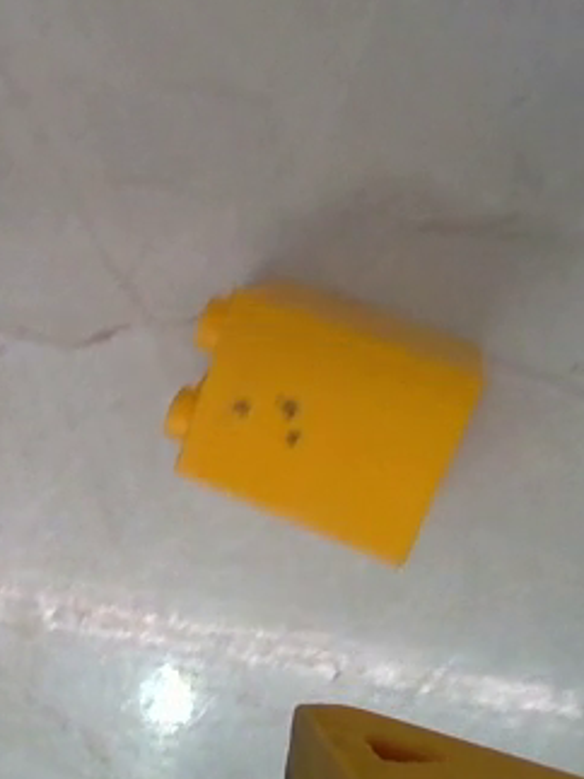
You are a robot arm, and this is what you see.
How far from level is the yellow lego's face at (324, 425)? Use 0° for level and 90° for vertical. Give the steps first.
Normal (right, down, forward): x=-0.17, y=0.17, z=-0.97
Up: x=-0.16, y=0.17, z=-0.97
Result: 0 degrees

